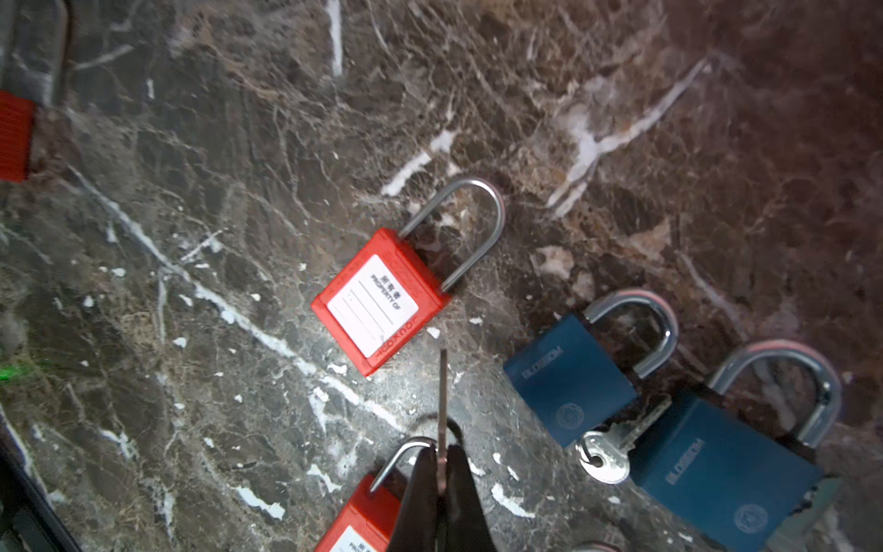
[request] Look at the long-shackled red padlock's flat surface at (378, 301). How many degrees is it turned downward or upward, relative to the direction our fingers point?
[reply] Upward by 21 degrees
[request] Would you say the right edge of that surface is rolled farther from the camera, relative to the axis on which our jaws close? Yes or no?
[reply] No
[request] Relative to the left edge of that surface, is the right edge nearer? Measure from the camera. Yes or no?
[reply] Yes
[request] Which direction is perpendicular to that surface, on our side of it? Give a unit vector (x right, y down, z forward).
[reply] (-0.20, 0.07, -0.98)
